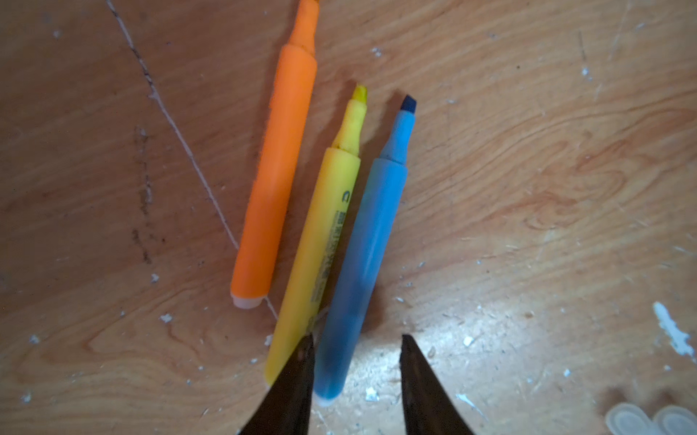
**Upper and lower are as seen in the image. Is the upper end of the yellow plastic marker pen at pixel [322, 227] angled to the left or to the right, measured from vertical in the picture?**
Right

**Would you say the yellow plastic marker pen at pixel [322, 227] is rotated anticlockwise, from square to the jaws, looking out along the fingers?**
No

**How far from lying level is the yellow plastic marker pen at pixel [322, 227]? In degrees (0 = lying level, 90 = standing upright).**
1°

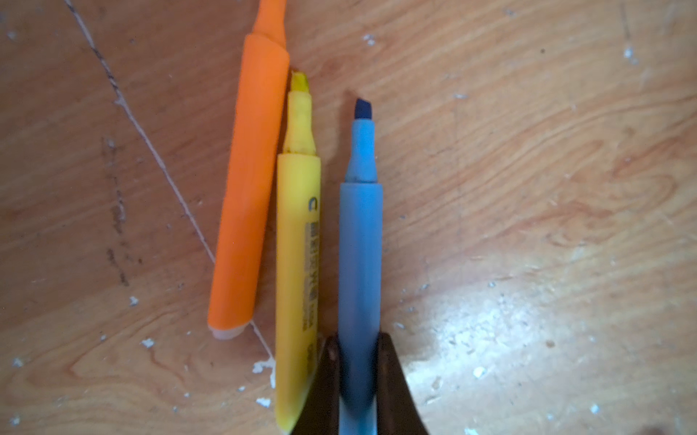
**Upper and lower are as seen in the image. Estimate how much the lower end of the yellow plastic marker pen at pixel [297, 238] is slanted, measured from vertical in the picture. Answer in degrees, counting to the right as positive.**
-1

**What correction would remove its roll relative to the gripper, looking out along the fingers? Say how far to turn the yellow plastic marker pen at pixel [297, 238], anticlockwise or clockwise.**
Turn it anticlockwise by 2°

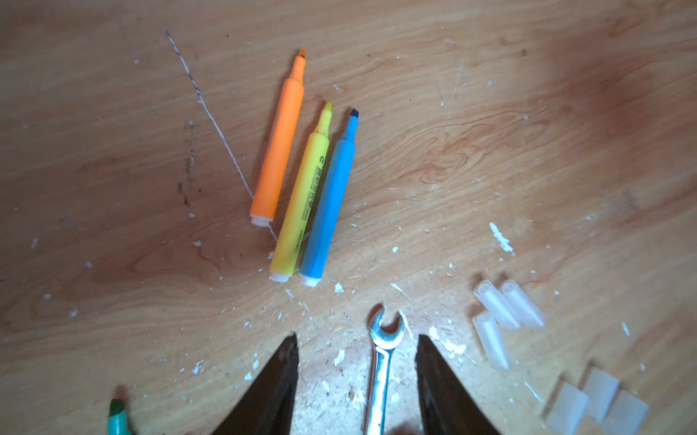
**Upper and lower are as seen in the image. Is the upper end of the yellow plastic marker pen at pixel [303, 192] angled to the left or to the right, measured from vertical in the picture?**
Right

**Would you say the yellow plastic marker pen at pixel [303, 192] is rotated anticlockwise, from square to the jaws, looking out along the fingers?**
No

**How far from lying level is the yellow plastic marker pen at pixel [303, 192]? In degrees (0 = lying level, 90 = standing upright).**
1°

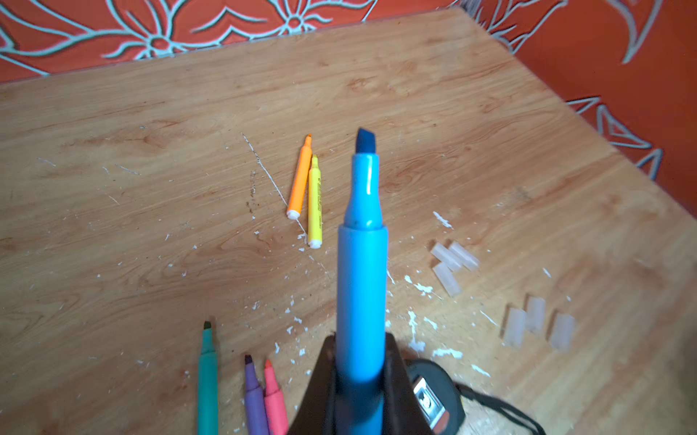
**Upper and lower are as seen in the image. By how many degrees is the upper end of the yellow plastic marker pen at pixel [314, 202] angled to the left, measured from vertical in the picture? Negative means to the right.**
0

